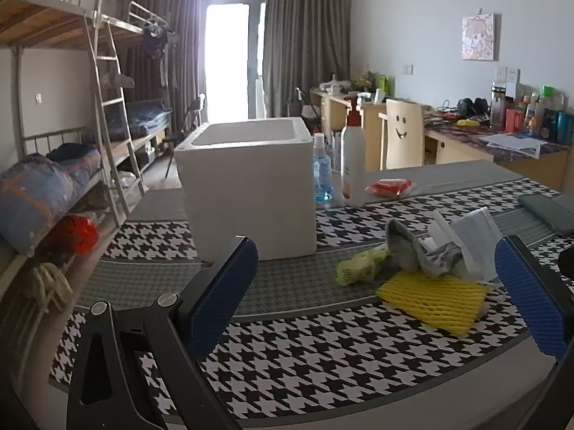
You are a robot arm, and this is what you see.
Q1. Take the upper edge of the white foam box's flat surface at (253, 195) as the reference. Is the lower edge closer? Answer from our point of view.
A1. no

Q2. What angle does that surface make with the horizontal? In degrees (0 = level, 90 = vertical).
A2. 89°

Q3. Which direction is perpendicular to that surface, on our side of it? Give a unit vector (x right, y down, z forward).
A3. x=0.07, y=0.48, z=-0.88

